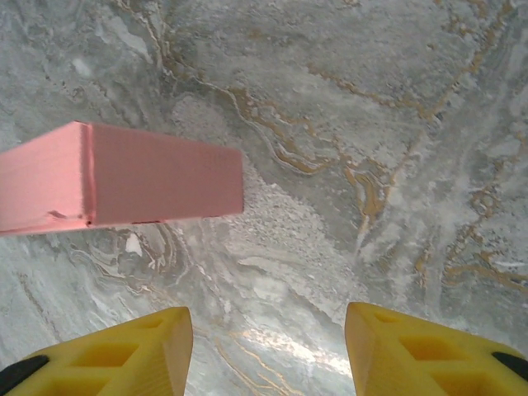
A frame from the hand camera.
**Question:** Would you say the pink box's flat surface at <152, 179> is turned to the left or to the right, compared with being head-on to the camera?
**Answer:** right

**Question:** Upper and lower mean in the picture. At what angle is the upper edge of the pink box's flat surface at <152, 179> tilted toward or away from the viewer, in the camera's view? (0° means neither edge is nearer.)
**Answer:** 6 degrees away

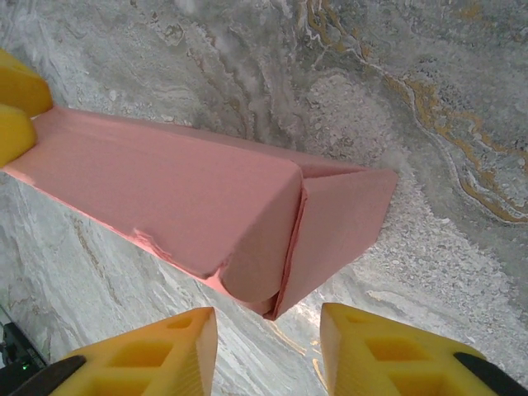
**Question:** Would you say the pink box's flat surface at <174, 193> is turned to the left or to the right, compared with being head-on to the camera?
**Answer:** left

